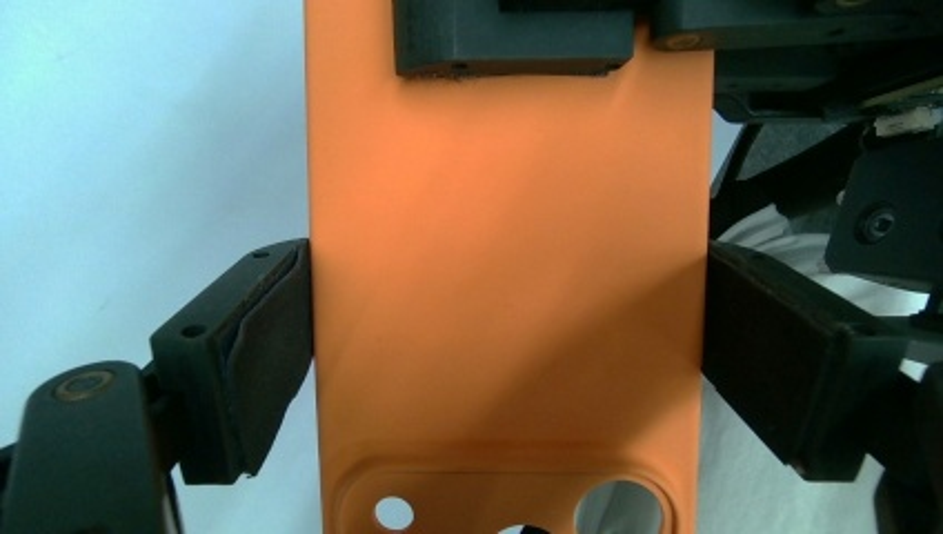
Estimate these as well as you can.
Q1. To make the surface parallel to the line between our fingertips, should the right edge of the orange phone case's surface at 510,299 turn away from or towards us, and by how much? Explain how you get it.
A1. Normal (right, down, forward): (0.04, 0.13, -0.99)
Line between the fingertips: (1.00, 0.00, 0.00)
Result: Turn it 2 degrees towards us.

